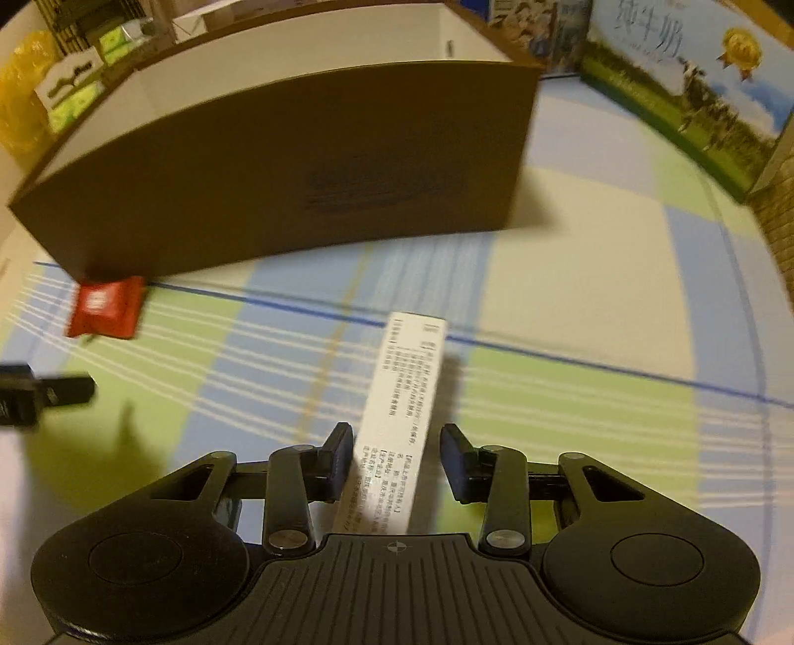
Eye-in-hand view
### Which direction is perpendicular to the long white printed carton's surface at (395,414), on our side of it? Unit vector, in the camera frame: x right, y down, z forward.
x=-0.01, y=-0.51, z=-0.86

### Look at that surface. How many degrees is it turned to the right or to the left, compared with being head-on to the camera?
Left by 1 deg

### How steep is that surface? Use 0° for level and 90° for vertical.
3 deg

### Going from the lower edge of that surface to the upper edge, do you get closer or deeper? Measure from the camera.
Deeper

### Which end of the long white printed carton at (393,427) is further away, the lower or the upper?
Upper

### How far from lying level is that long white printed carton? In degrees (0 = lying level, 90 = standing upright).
0 deg

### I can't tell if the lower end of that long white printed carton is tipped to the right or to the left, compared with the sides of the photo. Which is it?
Left

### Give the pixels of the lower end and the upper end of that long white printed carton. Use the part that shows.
(368,540) and (417,313)

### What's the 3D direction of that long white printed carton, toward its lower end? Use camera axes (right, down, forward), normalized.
x=-0.20, y=0.85, z=-0.49

